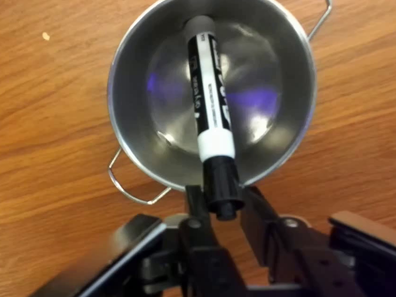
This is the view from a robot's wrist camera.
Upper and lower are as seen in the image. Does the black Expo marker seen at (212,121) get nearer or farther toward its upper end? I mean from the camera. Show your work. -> Ends: upper (199,15); lower (224,220)
Axis, lower to upper (right, down, forward): x=-0.10, y=-0.92, z=0.38
Result: farther
